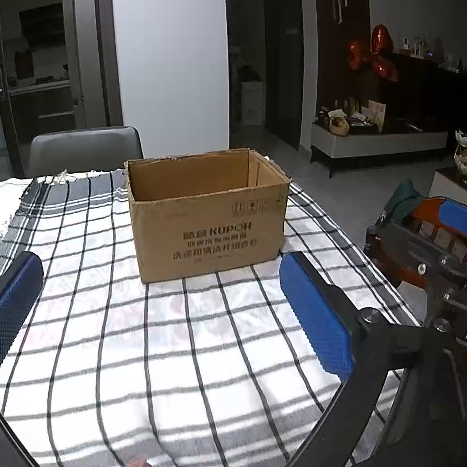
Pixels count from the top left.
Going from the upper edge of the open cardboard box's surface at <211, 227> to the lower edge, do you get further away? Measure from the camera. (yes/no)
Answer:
yes
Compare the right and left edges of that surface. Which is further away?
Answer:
right
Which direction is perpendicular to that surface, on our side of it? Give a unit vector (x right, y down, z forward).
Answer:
[0.34, 0.59, -0.73]
